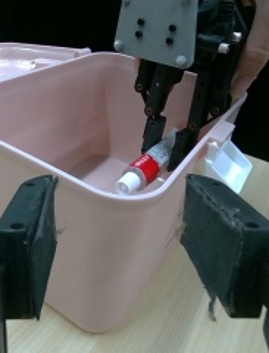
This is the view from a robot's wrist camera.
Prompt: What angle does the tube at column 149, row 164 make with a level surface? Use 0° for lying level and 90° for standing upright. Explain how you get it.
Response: Ends: upper column 178, row 133; lower column 121, row 194
Axis, lower to upper (right, down, forward): x=0.45, y=-0.47, z=0.76
Up: x=0.17, y=-0.82, z=-0.55
Result: 2°

